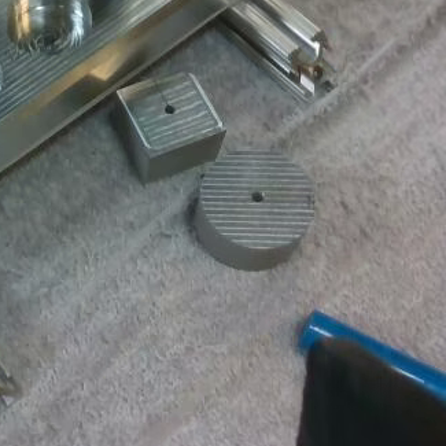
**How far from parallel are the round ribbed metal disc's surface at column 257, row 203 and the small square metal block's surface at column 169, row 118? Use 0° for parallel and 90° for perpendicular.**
2 degrees

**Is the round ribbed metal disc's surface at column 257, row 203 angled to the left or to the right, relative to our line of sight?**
to the right

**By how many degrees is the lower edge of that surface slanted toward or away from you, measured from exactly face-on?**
24 degrees toward me

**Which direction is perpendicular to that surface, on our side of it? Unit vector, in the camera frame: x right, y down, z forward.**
(0.12, -0.38, -0.92)

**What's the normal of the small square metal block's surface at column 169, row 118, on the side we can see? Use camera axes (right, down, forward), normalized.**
(0.15, -0.39, -0.91)

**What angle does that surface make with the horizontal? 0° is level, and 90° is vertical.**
1 degree

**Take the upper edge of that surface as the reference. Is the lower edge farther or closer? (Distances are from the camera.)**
closer

